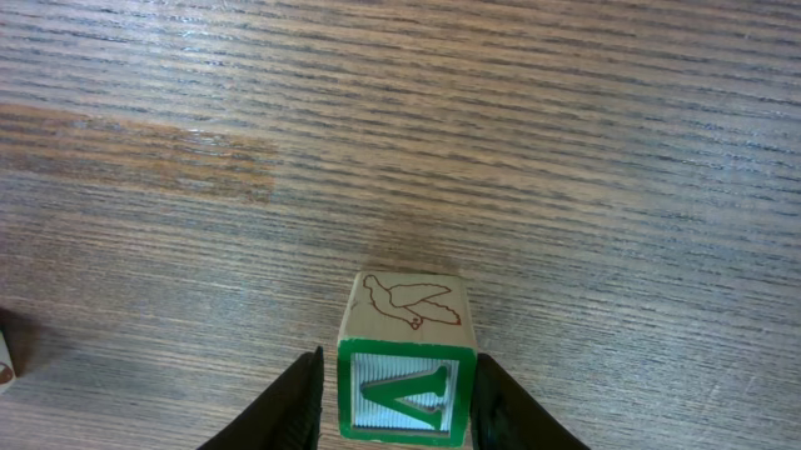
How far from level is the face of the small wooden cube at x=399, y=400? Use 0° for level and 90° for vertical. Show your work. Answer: Normal (right, down, forward): [-0.07, 0.28, -0.96]
Up: [-0.05, 0.37, -0.93]
Result: 6 degrees.
